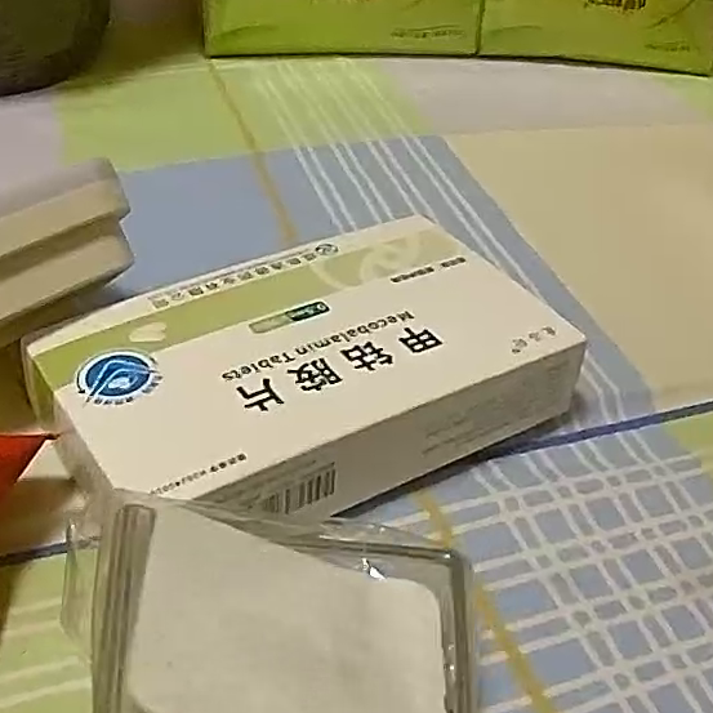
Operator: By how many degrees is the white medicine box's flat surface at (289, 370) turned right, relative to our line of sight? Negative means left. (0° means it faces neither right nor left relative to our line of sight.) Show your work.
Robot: Normal (right, down, forward): [0.07, -0.78, -0.62]
Result: 2
